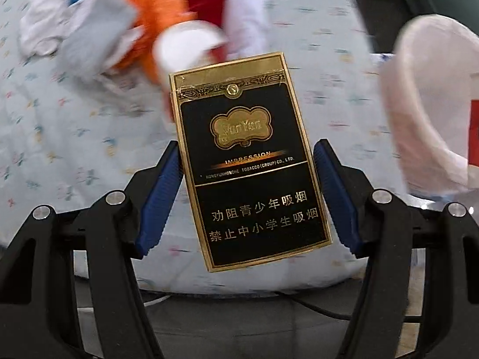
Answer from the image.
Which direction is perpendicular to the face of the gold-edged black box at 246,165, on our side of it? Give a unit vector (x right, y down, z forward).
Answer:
(0.00, 0.02, -1.00)
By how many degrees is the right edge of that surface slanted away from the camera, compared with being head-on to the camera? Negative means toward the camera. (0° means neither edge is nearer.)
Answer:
2
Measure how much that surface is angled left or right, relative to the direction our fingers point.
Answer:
1 deg right.
